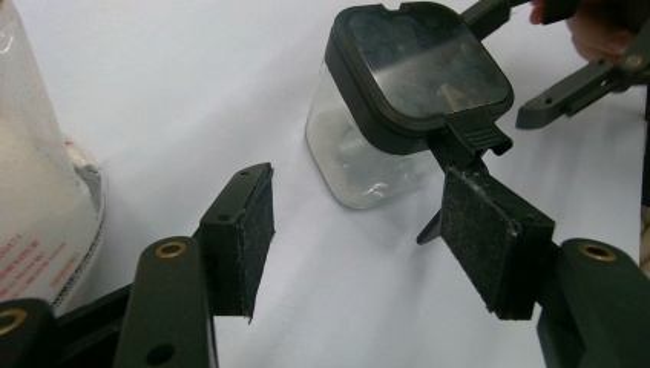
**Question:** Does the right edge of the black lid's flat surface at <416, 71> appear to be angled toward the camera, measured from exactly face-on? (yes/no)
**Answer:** no

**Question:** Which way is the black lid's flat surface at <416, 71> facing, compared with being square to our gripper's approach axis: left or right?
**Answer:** right

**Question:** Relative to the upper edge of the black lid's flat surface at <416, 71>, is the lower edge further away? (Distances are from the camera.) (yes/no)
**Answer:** no

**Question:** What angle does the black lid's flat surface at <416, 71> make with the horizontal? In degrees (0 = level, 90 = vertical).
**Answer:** 3°

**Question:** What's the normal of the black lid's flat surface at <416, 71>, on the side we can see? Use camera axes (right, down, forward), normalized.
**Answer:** (0.16, -0.44, -0.89)

